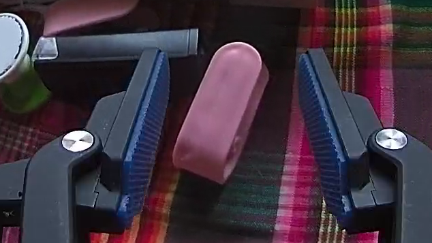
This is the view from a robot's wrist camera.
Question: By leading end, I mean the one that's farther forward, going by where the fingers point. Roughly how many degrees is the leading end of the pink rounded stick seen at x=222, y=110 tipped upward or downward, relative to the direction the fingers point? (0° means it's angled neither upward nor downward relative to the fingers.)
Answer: upward by 43 deg

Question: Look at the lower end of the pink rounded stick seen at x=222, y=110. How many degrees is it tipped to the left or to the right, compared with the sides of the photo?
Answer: to the left by 19 deg

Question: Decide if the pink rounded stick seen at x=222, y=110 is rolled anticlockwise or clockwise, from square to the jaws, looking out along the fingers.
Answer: clockwise

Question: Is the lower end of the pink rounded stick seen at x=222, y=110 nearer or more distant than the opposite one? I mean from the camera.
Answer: nearer

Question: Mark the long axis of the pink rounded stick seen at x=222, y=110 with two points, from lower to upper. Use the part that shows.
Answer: x=198, y=176 and x=245, y=44

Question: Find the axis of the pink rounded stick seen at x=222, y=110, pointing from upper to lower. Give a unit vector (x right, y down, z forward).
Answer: [-0.33, 0.94, -0.14]

